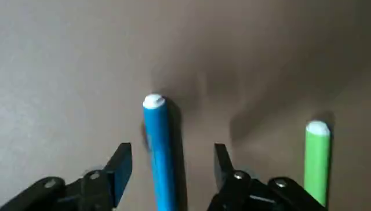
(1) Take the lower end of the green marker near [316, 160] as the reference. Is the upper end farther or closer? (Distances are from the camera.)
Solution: closer
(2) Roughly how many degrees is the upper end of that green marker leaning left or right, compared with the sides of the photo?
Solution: 2° right
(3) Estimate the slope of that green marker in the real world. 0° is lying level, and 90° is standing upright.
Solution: 3°
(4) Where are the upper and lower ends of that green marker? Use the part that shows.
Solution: [318, 120] and [315, 203]
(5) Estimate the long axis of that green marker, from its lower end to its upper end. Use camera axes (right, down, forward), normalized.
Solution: (-0.14, -0.90, -0.42)
